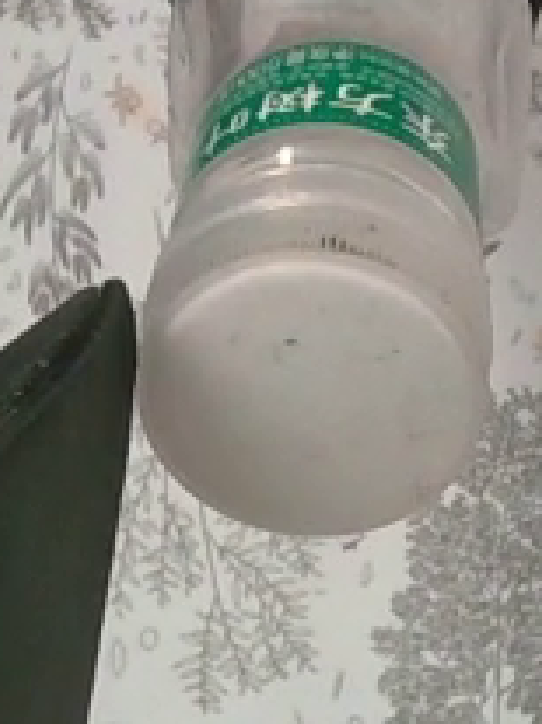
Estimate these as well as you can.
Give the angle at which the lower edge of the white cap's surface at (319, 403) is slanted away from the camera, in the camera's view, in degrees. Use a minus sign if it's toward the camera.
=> 37
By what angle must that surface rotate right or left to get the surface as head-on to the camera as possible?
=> Turn it 1° right.
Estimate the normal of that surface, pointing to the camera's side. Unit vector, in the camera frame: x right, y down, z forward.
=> [-0.04, 0.57, -0.82]
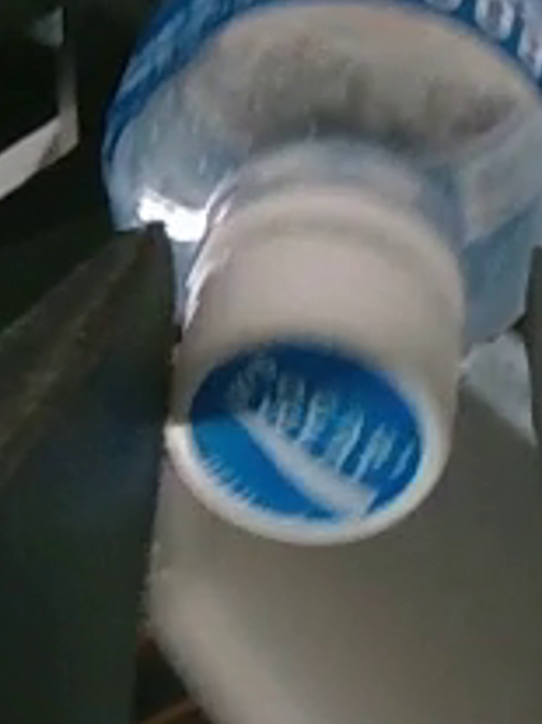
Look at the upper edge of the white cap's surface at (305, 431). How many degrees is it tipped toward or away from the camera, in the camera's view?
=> 38° toward.
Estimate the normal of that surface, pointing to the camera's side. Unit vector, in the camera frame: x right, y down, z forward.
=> [-0.14, 0.57, -0.81]
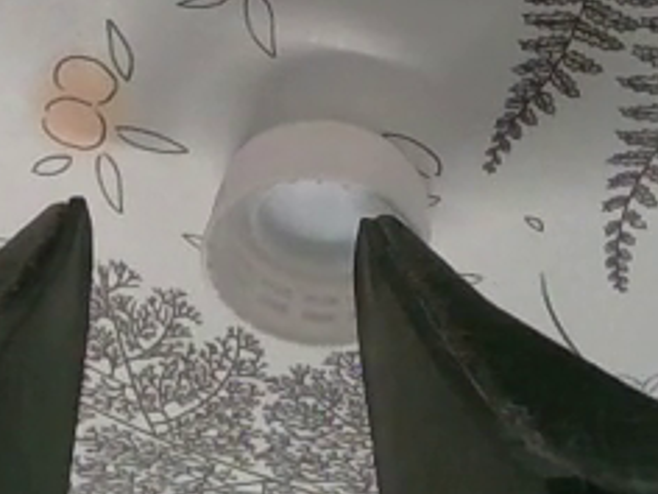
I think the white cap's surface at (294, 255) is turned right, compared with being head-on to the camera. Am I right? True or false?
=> False.
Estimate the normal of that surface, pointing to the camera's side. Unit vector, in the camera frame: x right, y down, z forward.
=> [-0.13, 0.67, -0.73]
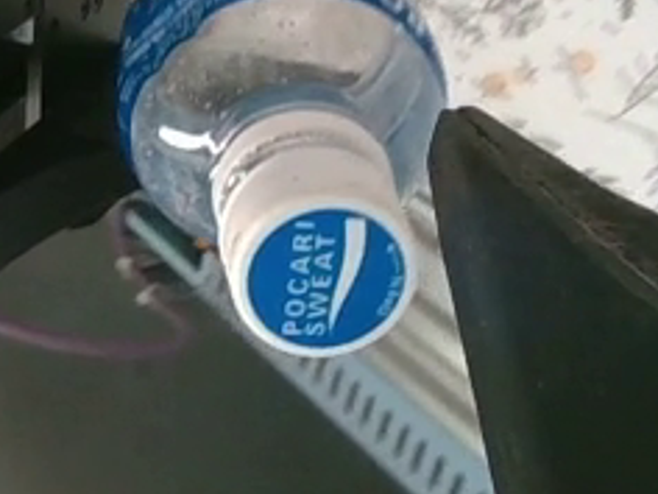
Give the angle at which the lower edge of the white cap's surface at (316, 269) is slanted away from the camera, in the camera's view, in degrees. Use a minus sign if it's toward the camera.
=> 31
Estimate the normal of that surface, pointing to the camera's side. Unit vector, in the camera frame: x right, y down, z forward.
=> [0.14, 0.49, -0.86]
